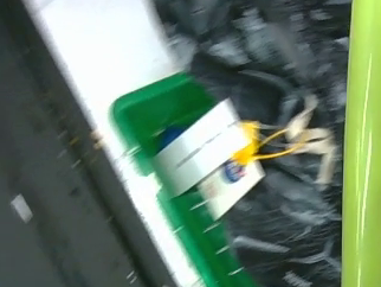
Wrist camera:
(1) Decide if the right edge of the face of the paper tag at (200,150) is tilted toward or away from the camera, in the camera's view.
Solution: toward the camera
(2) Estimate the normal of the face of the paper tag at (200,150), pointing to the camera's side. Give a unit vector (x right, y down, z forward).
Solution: [-0.65, 0.05, -0.76]
